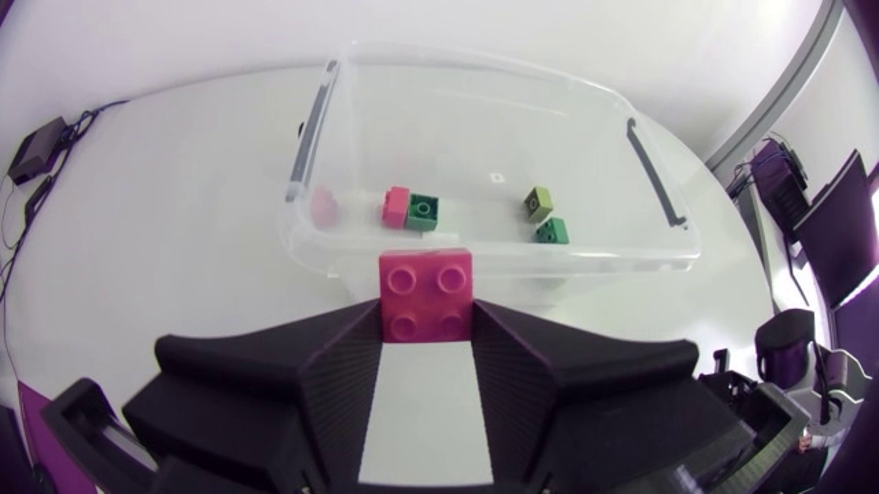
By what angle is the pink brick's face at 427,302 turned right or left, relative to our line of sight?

2 degrees right.

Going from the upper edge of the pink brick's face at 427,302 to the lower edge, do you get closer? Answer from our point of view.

Nope.

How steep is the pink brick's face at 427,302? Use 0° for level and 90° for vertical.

33 degrees.

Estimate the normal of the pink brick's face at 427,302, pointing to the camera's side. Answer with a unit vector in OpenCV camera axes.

[0.07, 0.09, -0.99]

